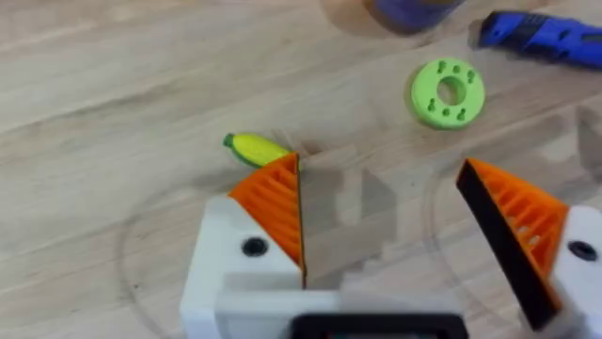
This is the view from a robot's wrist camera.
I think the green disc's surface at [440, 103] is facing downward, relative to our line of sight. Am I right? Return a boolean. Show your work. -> Normal (right, down, forward): x=0.00, y=-0.10, z=-1.00
Result: False
